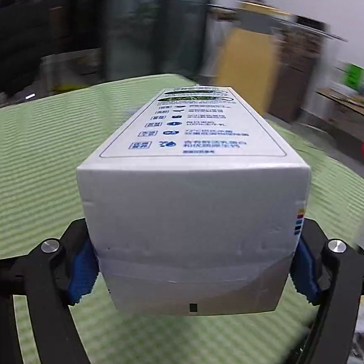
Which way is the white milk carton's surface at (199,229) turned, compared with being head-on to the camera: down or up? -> down
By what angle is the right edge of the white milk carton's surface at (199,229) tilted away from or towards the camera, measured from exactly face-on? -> 0°
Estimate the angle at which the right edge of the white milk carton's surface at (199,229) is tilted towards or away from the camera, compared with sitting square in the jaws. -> towards by 2°
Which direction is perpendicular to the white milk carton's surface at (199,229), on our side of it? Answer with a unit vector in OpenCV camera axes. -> [-0.06, 0.44, -0.89]
